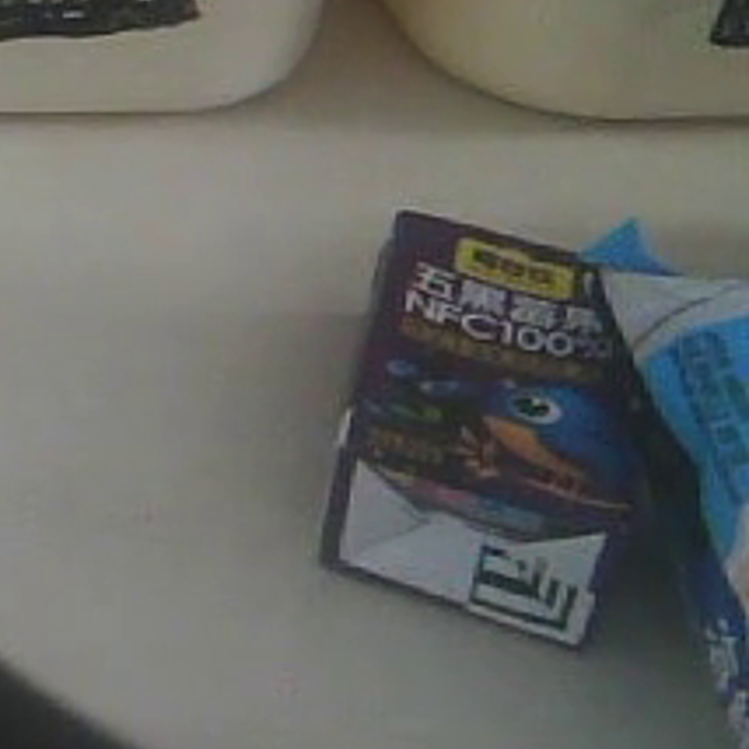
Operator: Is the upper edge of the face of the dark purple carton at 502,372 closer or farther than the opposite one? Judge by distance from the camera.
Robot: farther
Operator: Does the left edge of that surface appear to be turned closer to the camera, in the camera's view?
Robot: yes
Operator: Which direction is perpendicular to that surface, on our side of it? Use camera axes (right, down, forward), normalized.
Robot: (0.27, -0.76, -0.60)
